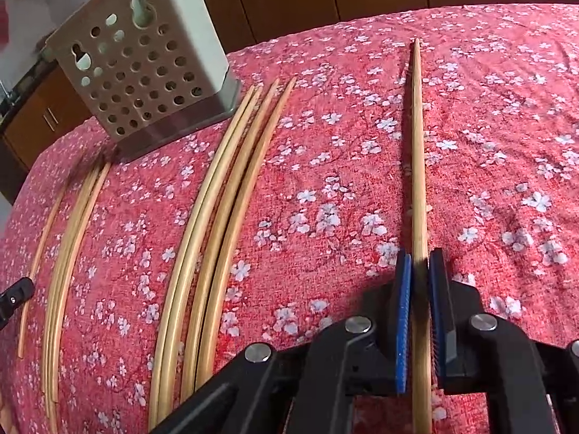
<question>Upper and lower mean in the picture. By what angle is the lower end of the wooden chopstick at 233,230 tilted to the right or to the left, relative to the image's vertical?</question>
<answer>16 degrees to the left.</answer>
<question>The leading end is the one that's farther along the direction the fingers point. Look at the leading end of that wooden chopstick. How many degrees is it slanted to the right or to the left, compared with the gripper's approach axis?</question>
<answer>3 degrees to the left.</answer>
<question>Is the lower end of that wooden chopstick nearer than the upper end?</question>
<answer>Yes.</answer>
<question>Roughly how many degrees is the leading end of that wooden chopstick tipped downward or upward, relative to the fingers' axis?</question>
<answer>35 degrees upward.</answer>
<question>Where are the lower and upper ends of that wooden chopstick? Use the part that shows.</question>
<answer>202,390 and 293,76</answer>
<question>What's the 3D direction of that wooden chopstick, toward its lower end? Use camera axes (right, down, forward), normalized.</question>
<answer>(-0.20, 0.83, -0.52)</answer>
